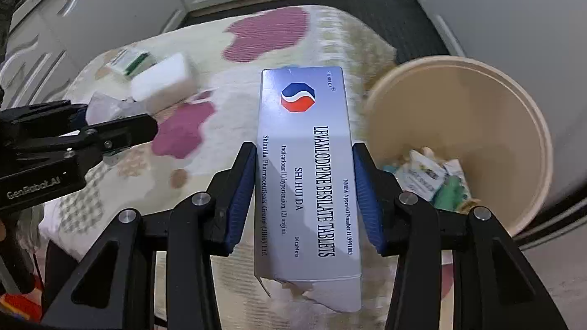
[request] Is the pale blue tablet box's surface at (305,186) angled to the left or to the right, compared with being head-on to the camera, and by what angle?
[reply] 4° to the left
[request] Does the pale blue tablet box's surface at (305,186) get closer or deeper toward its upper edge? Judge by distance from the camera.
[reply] Deeper
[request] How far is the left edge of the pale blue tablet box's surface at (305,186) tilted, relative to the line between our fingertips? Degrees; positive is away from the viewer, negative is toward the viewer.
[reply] 6
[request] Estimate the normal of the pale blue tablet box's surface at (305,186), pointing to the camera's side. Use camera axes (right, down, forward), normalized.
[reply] (-0.12, -0.30, -0.95)
